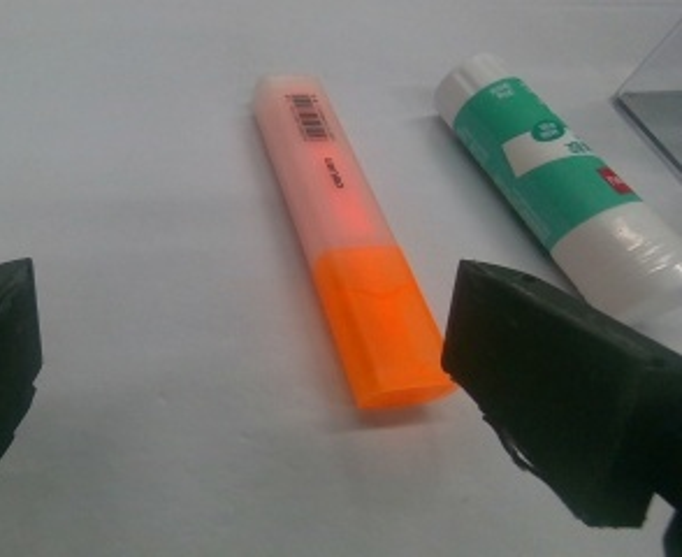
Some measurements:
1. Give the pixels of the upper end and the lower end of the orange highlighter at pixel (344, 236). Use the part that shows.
(275, 72) and (414, 404)
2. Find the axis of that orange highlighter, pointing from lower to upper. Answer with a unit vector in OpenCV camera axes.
[-0.31, -0.82, 0.48]
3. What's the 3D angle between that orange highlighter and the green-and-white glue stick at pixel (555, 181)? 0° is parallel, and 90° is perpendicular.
6°.
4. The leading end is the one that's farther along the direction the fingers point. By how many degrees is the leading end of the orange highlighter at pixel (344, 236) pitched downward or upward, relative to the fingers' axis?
Upward by 39°.
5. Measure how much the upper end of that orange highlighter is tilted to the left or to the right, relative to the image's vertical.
To the left by 23°.
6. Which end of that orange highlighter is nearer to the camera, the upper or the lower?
The lower end.
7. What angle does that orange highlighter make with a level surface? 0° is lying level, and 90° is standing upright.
0°.
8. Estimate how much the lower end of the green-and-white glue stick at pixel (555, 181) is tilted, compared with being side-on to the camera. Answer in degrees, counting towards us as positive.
24
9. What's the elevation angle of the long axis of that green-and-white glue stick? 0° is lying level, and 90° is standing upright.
2°.
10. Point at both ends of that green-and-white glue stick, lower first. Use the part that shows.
(667, 310) and (459, 67)
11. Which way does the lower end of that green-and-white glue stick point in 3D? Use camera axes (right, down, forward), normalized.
[0.39, 0.83, -0.41]
